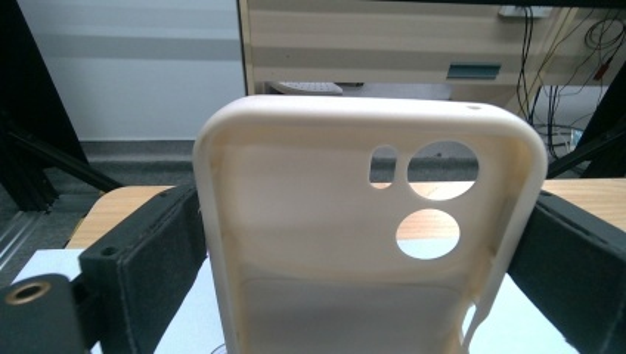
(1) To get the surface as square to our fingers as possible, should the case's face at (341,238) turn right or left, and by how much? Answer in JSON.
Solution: {"turn": "right", "degrees": 2}
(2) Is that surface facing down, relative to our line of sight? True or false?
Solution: true
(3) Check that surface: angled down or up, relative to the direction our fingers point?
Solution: down
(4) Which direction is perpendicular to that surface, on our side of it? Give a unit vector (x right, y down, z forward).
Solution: [-0.03, 0.45, -0.89]
